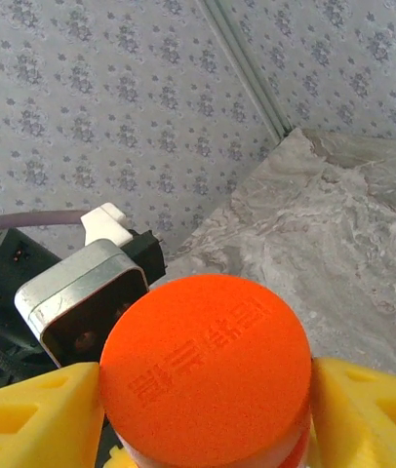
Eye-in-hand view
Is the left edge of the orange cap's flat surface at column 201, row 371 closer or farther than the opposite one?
Farther
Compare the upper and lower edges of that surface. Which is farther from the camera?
Upper
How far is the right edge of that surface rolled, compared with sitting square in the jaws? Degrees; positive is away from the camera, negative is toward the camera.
-7
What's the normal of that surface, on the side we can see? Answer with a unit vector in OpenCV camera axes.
(-0.14, -0.67, -0.73)
